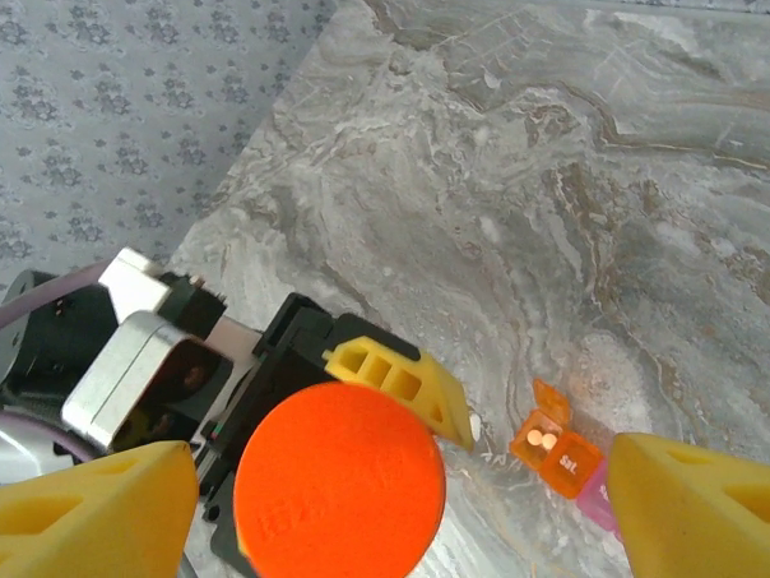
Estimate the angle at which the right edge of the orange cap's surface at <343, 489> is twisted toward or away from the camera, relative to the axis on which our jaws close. toward by 2 deg
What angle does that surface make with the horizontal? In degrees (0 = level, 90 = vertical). 28 deg
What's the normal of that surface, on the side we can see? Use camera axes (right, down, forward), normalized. [-0.07, -0.31, -0.95]
